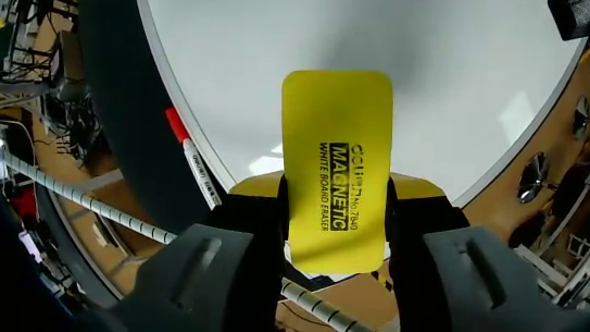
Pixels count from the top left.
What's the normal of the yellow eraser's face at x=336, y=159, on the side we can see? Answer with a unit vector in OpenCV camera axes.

x=-0.13, y=0.19, z=-0.97

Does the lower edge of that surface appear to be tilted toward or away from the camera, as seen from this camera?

Away from the camera

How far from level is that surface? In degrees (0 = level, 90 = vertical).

9 degrees

